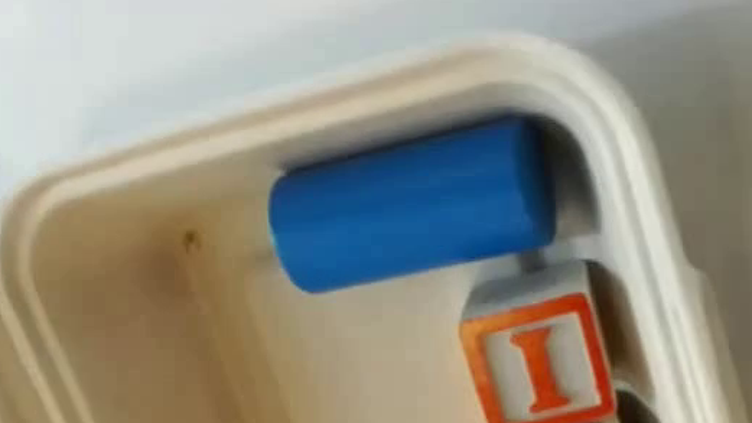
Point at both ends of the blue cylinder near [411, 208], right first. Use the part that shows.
[548, 178] and [272, 239]

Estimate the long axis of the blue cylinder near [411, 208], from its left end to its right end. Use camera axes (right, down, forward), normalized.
(0.91, -0.21, -0.35)

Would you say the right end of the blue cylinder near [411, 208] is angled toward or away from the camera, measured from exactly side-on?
Toward

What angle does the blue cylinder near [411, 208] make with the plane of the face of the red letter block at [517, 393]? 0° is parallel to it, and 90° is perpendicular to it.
4°

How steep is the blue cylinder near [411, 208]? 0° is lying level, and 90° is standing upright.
0°

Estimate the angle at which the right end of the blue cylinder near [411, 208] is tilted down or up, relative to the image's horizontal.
Up by 12°

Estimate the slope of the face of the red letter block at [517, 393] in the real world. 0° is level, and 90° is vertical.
6°

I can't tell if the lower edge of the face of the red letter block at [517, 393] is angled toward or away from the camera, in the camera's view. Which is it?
Away

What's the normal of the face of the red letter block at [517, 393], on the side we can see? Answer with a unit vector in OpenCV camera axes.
(-0.22, 0.26, -0.94)

